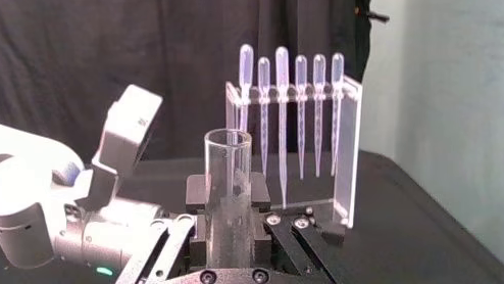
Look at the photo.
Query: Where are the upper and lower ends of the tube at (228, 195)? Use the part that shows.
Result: (231, 129) and (225, 268)
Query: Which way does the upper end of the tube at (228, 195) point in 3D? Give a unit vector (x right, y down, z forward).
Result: [0.06, -0.98, -0.17]
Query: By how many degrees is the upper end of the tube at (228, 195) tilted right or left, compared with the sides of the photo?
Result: 3 degrees right.
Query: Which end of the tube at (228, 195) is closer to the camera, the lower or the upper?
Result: The upper end.
